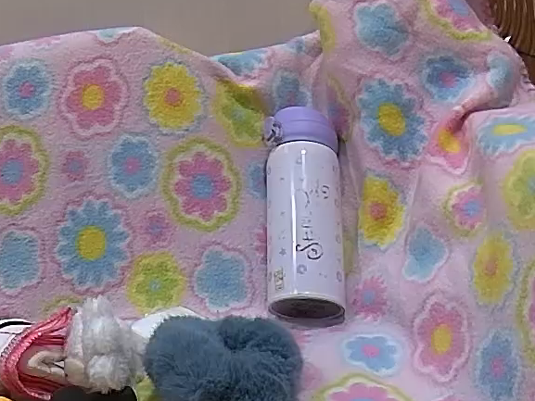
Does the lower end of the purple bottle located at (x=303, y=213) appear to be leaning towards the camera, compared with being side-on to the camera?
yes
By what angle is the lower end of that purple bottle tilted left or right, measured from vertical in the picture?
0°
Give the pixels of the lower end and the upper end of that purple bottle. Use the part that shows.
(x=302, y=321) and (x=301, y=105)
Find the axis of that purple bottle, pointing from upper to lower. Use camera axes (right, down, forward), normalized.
x=-0.03, y=0.88, z=-0.47
